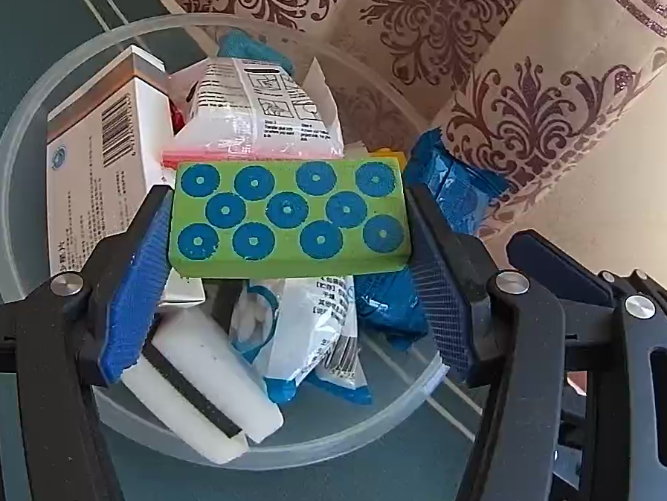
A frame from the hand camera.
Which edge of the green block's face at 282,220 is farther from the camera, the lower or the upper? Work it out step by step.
Normal (right, down, forward): [0.07, -0.27, -0.96]
Result: the upper edge

